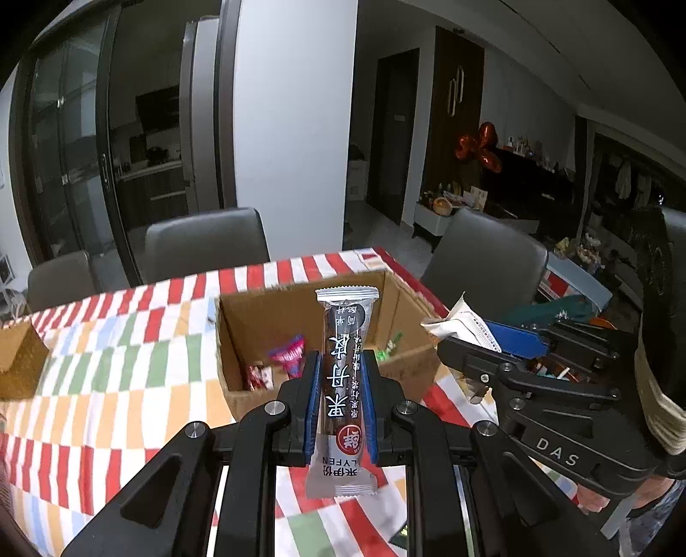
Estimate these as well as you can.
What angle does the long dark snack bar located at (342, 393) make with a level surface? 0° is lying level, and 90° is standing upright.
28°
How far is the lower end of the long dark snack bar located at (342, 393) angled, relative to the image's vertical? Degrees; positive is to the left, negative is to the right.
4
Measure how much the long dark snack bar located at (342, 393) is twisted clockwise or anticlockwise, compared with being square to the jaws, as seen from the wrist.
5° clockwise
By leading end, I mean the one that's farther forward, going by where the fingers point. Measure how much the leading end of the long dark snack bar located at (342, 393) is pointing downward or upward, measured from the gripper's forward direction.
49° up
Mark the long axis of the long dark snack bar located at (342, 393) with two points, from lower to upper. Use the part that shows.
(335, 499) and (348, 285)
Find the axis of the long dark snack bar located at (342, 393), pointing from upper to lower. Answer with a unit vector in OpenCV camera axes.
(-0.06, 0.88, -0.48)
